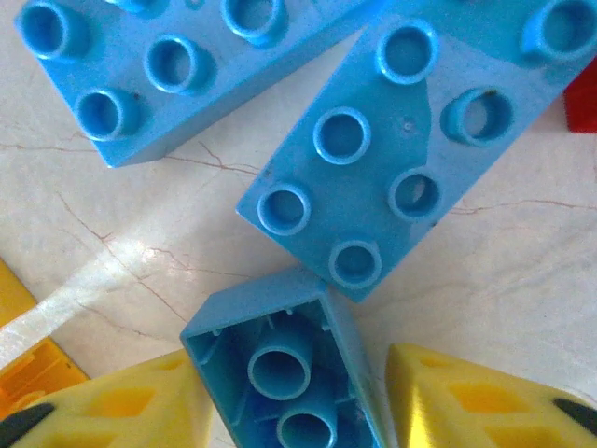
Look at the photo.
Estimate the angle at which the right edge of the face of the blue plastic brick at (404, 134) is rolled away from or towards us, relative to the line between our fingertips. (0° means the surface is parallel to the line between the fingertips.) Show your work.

Normal (right, down, forward): [-0.12, 0.21, -0.97]
Line between the fingertips: [1.00, -0.01, 0.00]
Result: Towards by 7°

